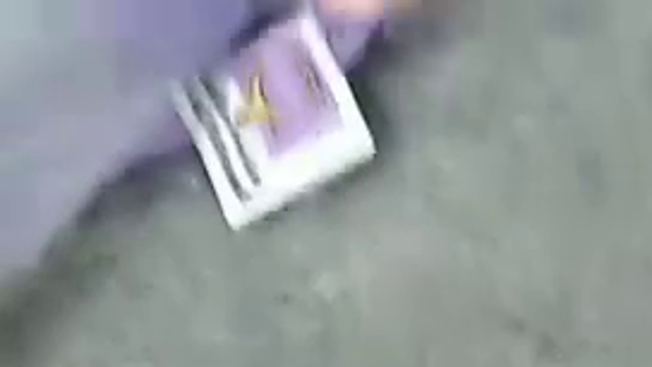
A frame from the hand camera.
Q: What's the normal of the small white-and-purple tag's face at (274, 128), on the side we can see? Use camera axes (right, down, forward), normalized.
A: [-0.27, -0.63, -0.73]
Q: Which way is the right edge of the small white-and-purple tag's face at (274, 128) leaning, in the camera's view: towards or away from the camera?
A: Towards.
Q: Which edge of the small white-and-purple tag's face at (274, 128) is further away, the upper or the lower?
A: Upper.
